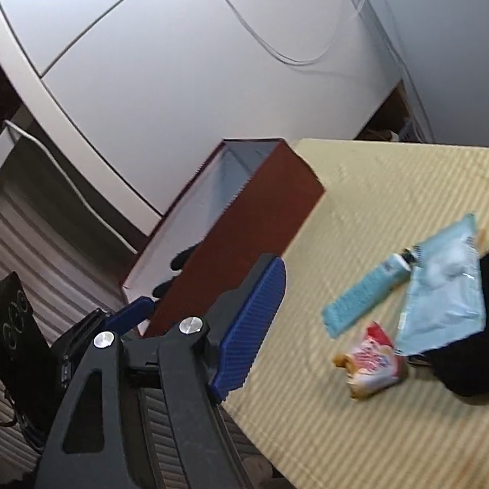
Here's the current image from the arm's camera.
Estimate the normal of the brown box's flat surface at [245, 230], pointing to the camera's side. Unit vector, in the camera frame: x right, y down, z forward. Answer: (0.44, 0.24, -0.86)
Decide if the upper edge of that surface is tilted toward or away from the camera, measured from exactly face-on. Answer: Toward the camera.
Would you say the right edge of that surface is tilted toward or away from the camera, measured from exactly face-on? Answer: Away from the camera.
